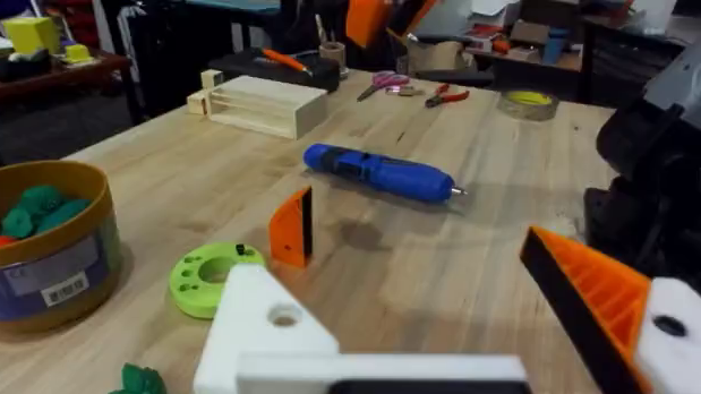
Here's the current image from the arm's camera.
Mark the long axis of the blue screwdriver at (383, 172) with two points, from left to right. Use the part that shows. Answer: (304, 151) and (466, 194)
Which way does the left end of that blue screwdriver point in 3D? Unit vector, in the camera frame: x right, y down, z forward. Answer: x=-0.88, y=-0.27, z=0.40
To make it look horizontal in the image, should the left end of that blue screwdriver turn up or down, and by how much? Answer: Turn it 15 deg down.
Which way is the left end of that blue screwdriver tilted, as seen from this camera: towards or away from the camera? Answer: Away from the camera.
